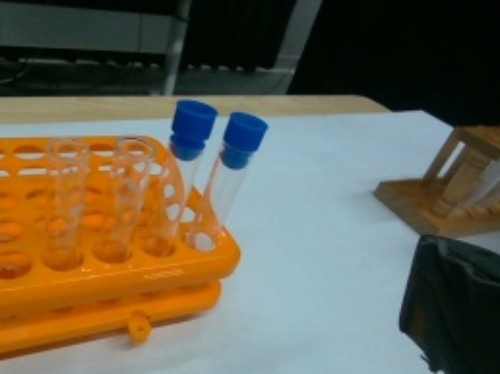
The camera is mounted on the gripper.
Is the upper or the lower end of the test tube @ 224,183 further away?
the lower end
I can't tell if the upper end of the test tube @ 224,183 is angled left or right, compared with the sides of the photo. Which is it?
right
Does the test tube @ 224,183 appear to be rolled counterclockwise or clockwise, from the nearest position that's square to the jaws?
clockwise
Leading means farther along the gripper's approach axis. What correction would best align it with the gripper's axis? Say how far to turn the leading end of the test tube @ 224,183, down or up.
turn it 63 deg up
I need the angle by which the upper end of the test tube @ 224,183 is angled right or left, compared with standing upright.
3 deg right
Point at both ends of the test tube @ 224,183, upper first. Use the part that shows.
252,115 and 197,249
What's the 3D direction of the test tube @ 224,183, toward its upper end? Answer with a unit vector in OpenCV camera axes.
x=0.34, y=-0.77, z=-0.54
